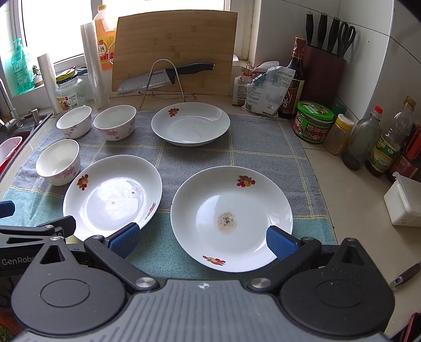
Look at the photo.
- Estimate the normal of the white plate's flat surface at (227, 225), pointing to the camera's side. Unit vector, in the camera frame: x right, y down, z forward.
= [0.05, -0.68, -0.73]
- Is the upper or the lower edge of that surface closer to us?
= The lower edge.
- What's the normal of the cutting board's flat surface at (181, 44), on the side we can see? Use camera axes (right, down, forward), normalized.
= [-0.09, 0.41, -0.91]
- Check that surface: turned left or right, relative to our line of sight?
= Left.
